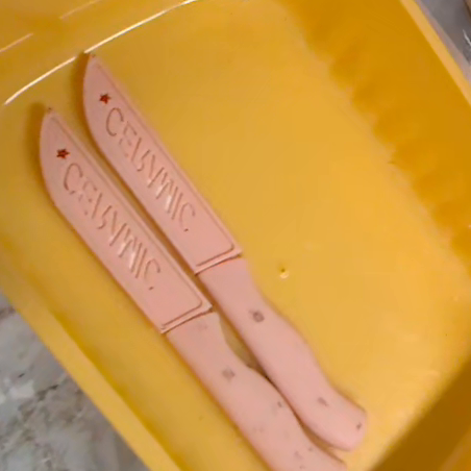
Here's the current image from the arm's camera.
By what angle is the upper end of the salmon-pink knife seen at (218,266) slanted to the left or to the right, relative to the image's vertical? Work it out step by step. Ends: upper (73,66); lower (351,450)
Result: Left by 36°.
